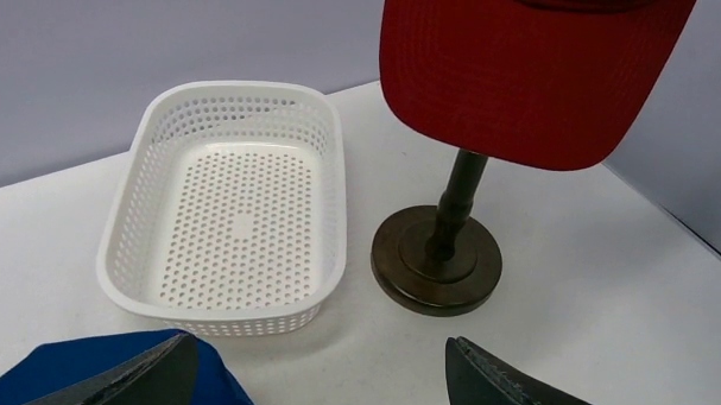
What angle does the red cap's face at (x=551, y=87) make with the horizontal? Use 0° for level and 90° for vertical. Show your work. Normal (right, down, forward): (-0.12, 0.24, -0.96)
Up: (0.09, -0.69, -0.72)
Result: 59°
